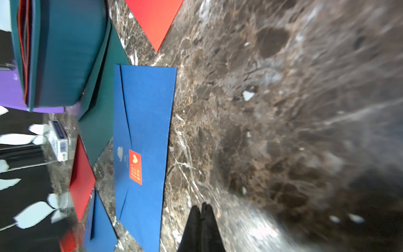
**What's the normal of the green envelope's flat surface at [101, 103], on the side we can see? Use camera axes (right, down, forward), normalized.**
[-0.56, 0.09, -0.82]

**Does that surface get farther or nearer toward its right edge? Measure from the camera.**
nearer

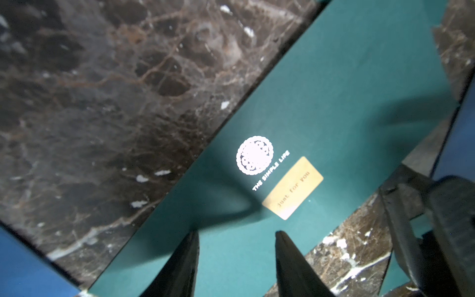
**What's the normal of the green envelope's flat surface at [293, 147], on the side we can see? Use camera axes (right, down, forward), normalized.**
[0.27, 0.35, -0.89]

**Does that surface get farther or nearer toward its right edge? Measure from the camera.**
farther

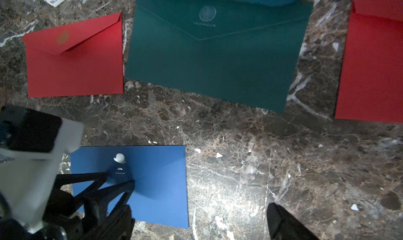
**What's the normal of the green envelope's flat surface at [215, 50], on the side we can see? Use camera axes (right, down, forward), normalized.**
[-0.25, 0.02, -0.97]

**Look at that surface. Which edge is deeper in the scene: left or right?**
the left edge

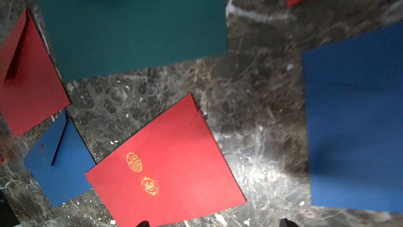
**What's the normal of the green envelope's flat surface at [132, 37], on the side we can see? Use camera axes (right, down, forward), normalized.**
[-0.43, 0.16, -0.89]

